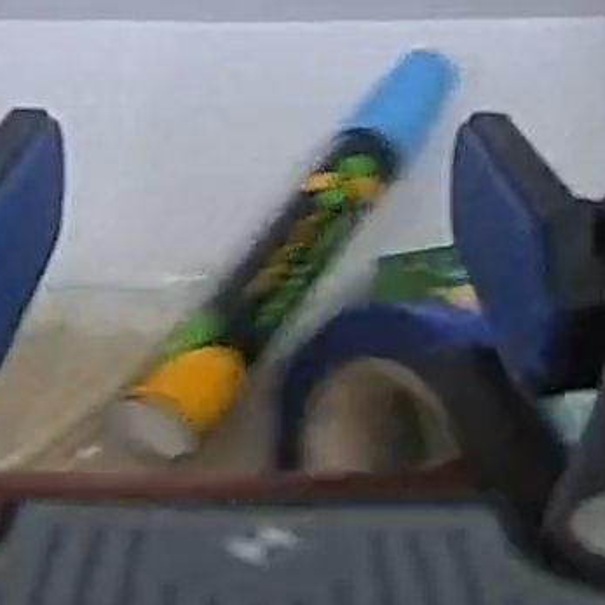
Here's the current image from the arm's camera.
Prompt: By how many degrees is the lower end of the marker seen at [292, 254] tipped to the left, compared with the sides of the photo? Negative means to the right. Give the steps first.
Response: Ends: lower [140, 450]; upper [439, 53]
Result: 37

